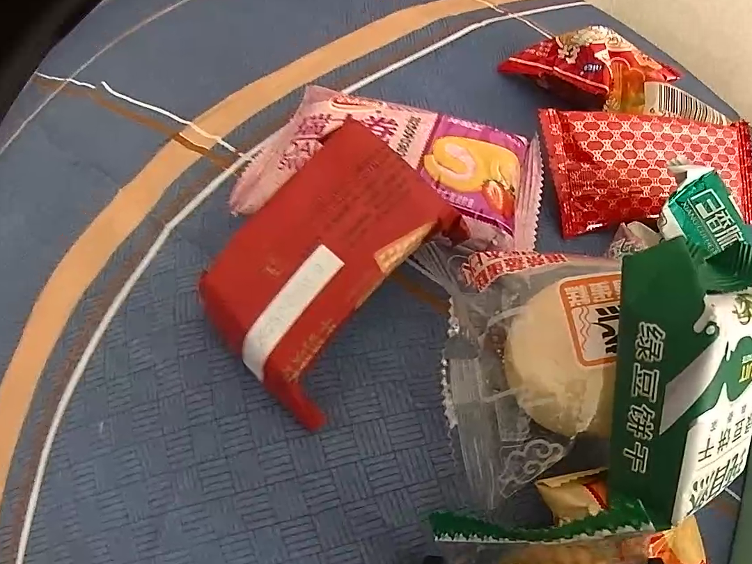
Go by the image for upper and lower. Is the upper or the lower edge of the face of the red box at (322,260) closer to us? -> lower
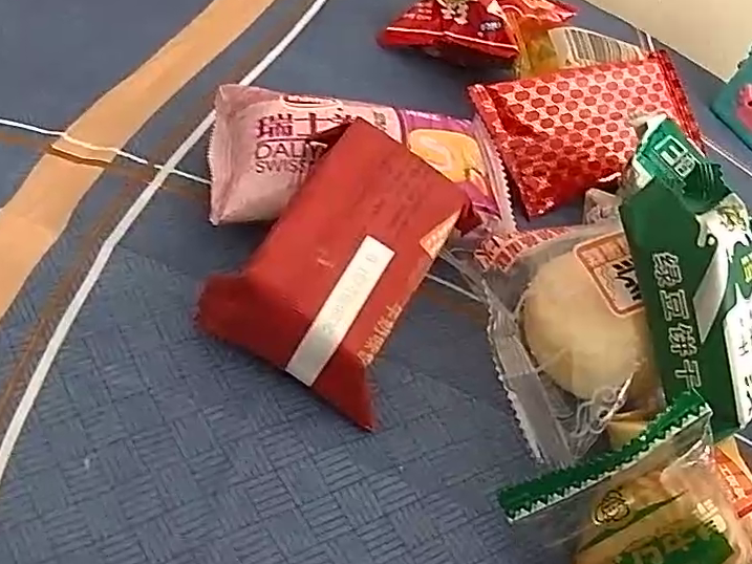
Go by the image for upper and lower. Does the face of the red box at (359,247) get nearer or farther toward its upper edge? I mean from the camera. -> farther
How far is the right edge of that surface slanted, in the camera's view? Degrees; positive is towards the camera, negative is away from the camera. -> -16
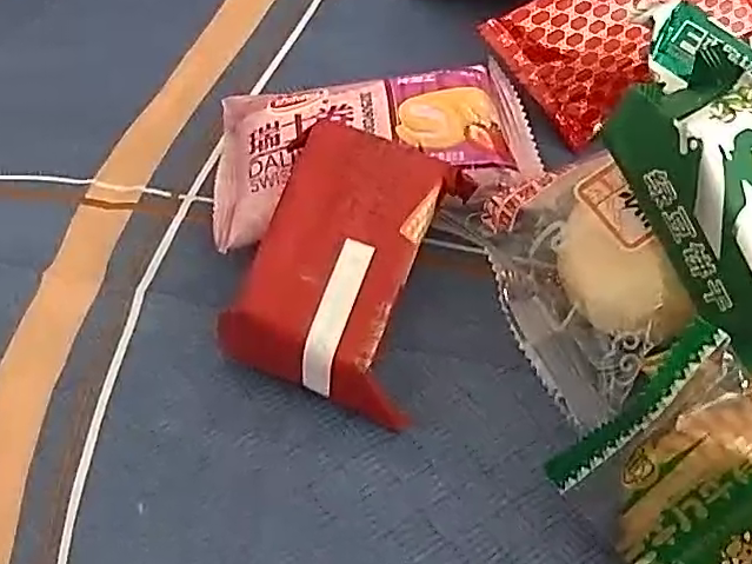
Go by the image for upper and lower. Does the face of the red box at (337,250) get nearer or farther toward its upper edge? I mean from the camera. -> farther
